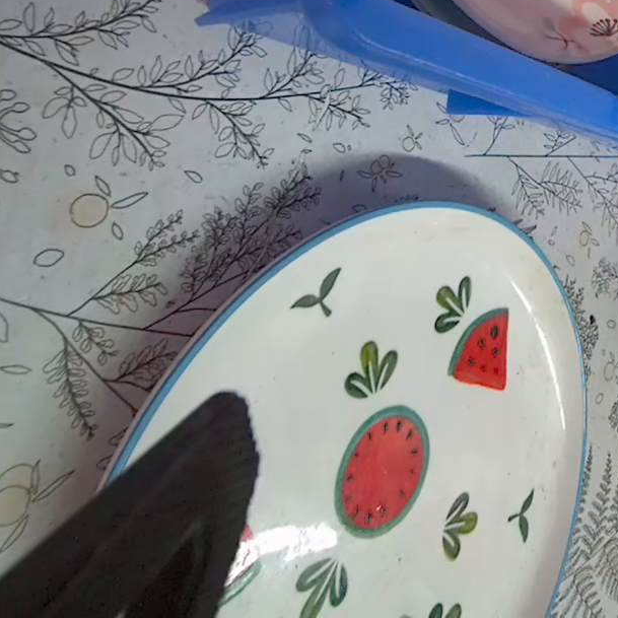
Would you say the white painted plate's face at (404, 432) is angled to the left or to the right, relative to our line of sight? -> Right.
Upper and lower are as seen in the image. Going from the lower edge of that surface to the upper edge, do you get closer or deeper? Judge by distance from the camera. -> Closer.
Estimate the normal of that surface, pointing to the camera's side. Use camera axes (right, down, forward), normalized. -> (0.48, 0.22, -0.85)
